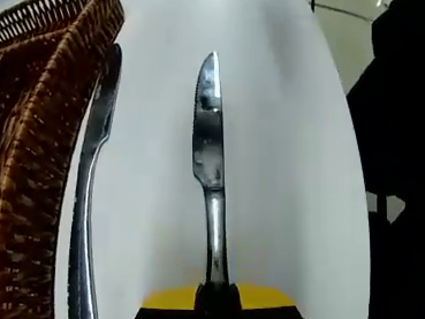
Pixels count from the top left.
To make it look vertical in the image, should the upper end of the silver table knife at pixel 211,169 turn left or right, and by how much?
turn it right by 4°
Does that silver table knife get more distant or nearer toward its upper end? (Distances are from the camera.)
more distant
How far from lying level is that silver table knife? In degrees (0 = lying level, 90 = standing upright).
2°
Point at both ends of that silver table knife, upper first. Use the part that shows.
203,52 and 218,285
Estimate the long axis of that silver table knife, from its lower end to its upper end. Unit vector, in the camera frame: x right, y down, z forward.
(-0.06, -0.92, 0.38)
